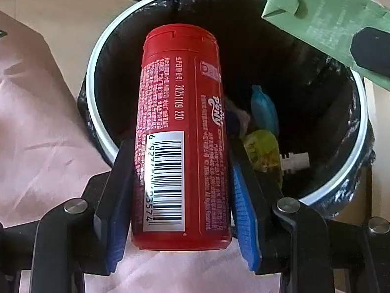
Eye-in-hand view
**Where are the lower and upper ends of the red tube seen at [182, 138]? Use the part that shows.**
[179, 250] and [185, 24]

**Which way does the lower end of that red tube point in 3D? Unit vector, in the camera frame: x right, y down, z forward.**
x=0.00, y=0.93, z=-0.37

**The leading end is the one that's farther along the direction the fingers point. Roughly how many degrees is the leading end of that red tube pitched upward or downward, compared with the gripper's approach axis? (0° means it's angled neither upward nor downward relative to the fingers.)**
39 degrees upward

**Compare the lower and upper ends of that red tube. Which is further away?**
the upper end

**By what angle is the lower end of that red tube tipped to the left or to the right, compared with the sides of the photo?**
1 degree to the left

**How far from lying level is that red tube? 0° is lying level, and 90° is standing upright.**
1 degree

